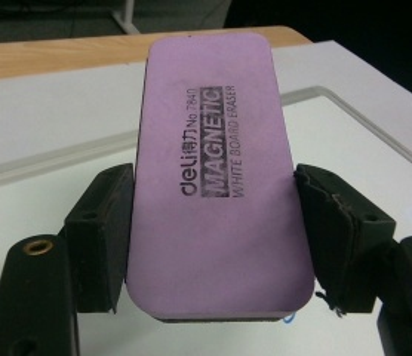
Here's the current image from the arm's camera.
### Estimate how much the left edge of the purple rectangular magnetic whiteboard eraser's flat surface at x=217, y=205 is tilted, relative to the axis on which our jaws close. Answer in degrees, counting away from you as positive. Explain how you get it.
Normal (right, down, forward): [0.07, -0.45, -0.89]
Line between the fingertips: [1.00, 0.00, 0.07]
Result: 0

